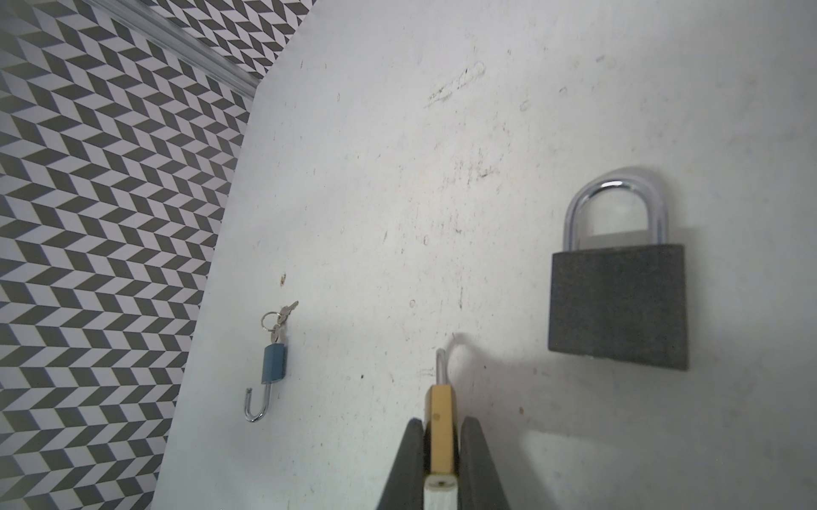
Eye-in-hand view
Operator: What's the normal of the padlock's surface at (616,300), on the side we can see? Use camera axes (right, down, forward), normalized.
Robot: (-0.76, -0.29, -0.59)
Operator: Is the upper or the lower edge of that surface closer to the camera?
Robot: The lower edge
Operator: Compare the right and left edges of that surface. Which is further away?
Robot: The left edge
